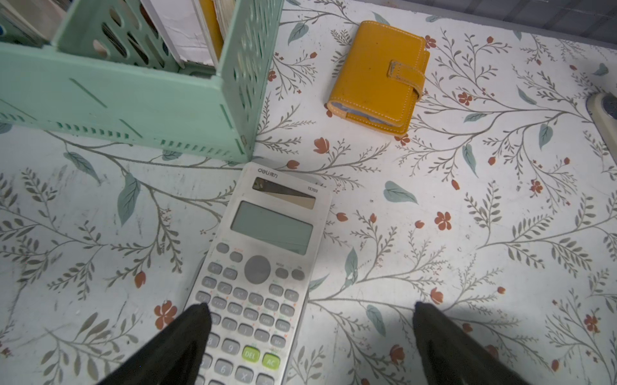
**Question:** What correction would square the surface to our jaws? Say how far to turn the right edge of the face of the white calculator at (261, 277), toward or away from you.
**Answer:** Turn it toward me by 5 deg

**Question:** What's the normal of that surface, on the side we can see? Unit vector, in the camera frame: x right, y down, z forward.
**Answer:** x=0.09, y=-0.29, z=-0.95

